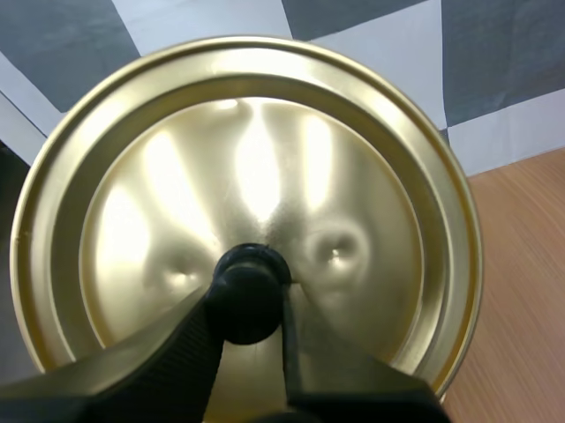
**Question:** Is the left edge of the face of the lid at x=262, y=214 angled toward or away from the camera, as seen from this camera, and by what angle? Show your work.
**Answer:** Normal (right, down, forward): x=-0.02, y=0.02, z=-1.00
Result: 5 deg away from the camera

